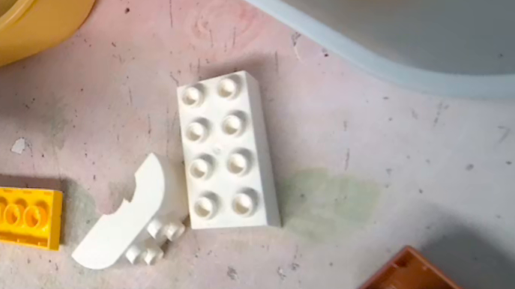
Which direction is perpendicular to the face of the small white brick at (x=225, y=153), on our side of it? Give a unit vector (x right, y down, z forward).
x=-0.23, y=-0.19, z=-0.95
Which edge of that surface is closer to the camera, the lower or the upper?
lower
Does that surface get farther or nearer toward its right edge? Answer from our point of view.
nearer
